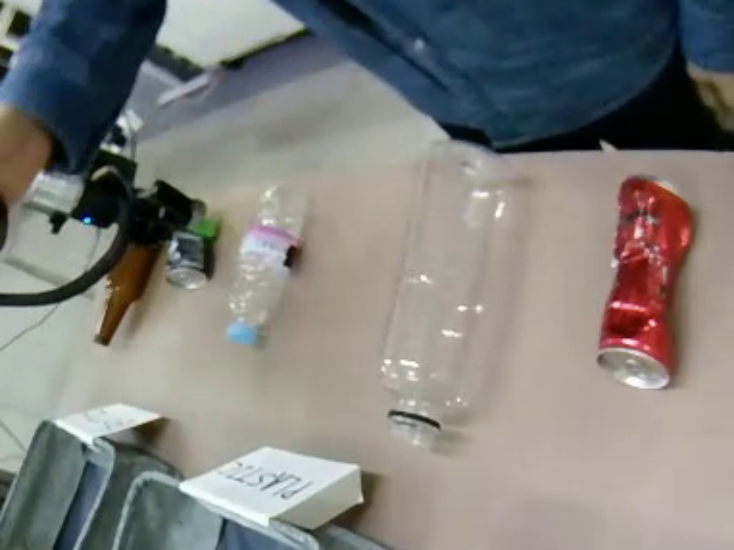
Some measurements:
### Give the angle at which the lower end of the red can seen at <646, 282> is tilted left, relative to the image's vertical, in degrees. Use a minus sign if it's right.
8

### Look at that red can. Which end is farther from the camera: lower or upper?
Upper.

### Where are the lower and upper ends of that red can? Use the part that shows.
<629, 385> and <656, 178>

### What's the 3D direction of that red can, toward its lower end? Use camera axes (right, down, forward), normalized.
x=-0.28, y=0.89, z=-0.36

